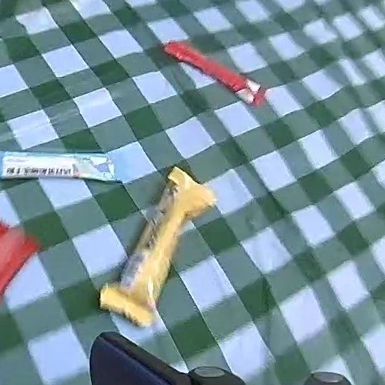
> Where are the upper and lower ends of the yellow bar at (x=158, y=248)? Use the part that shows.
(x=194, y=175) and (x=120, y=319)
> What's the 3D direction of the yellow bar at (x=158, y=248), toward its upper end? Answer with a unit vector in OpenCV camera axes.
x=0.38, y=-0.77, z=0.52
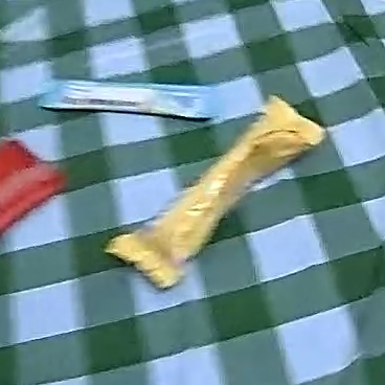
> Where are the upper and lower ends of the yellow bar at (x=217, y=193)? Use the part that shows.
(x=302, y=106) and (x=132, y=279)
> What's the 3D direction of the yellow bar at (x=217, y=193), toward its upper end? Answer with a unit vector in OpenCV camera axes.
x=0.67, y=-0.67, z=0.31
